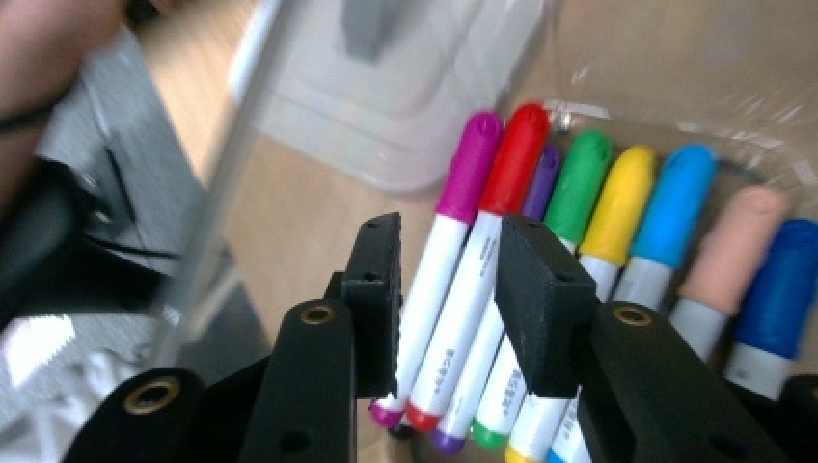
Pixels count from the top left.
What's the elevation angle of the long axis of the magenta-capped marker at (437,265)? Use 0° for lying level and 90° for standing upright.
3°
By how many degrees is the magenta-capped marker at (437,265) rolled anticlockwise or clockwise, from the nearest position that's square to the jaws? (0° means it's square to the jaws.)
clockwise by 17°
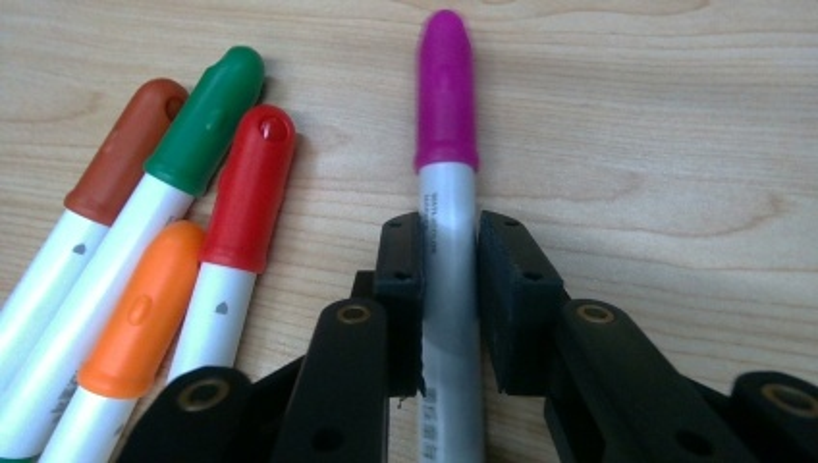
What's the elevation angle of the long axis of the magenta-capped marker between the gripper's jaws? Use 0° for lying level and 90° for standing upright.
1°
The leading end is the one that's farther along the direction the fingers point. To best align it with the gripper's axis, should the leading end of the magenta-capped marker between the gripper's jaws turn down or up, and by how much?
turn it down by 58°
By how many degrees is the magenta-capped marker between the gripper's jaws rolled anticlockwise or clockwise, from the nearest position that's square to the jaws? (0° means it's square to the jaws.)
clockwise by 3°
